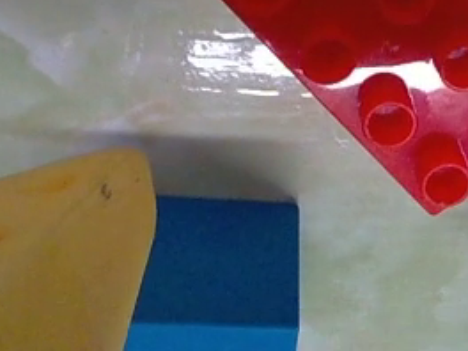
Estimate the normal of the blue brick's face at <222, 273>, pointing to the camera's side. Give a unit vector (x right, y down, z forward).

(0.05, -0.77, -0.63)

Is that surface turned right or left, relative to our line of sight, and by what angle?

Right by 3 degrees.

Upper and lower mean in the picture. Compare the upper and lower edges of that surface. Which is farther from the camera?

Upper.

